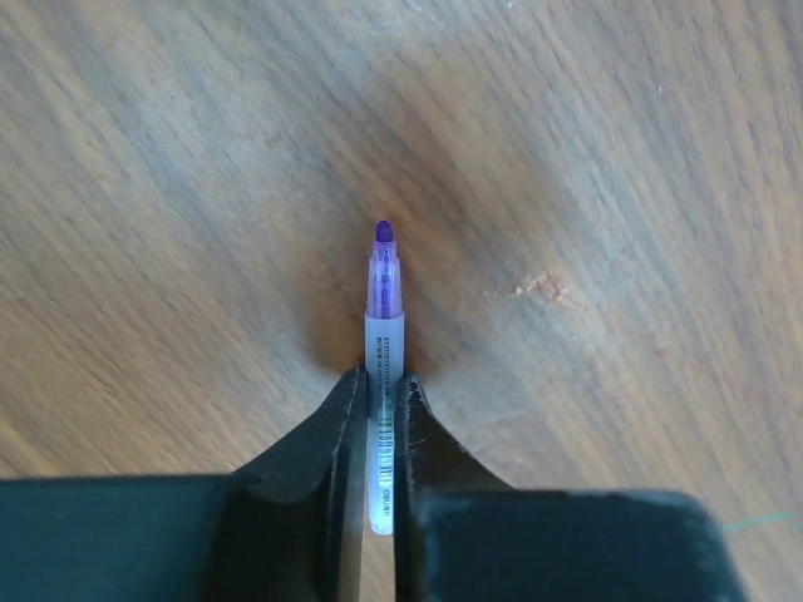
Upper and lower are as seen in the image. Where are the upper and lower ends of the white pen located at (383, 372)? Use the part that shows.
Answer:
(387, 221) and (378, 534)
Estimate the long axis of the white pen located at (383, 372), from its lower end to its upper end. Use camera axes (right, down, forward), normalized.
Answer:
(0.04, -0.95, -0.32)
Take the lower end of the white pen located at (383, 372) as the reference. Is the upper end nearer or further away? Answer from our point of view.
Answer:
Nearer
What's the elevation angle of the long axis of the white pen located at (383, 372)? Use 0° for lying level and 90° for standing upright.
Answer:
4 degrees
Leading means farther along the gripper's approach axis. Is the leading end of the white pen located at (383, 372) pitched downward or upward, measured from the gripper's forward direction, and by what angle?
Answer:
61 degrees upward
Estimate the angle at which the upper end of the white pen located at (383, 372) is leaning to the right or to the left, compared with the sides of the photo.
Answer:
2 degrees to the right
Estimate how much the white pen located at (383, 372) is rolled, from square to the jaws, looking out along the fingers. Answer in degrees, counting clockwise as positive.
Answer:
2
